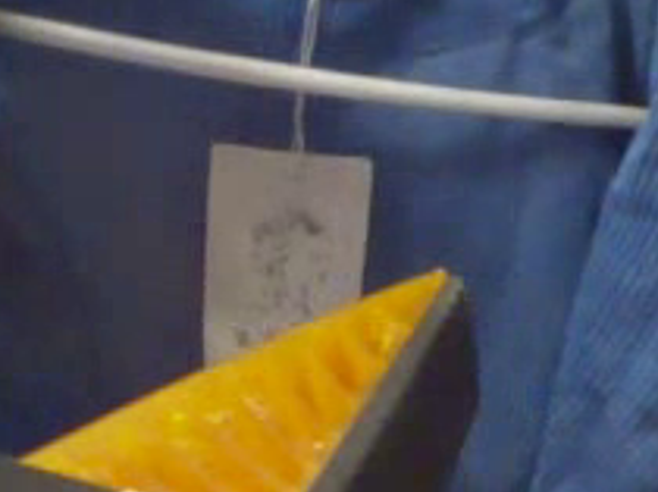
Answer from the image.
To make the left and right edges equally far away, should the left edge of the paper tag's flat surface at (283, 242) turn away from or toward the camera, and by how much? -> turn it 4 degrees away from the camera
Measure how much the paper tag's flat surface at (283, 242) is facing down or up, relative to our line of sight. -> 26 degrees down
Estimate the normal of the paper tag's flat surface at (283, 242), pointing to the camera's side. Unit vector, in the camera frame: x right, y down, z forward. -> [0.10, 0.45, -0.89]
